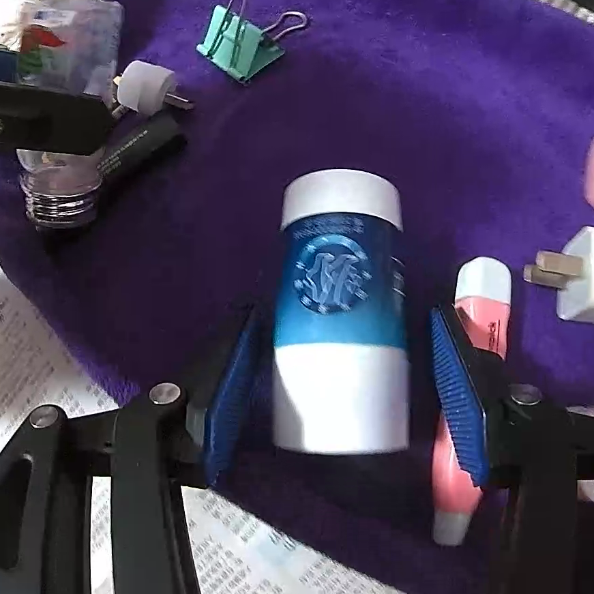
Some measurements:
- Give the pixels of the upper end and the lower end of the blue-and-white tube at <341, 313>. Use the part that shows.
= <339, 169> and <343, 456>
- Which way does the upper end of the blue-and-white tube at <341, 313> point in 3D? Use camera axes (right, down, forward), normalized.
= [0.03, -0.97, 0.25]
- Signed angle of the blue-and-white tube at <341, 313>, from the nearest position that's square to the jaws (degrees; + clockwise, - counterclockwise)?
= -1
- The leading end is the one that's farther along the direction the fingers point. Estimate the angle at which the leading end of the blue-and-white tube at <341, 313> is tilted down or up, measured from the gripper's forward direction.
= up by 48°
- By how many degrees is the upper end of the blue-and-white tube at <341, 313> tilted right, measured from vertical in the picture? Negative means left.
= -1
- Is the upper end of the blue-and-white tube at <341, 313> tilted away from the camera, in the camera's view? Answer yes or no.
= yes
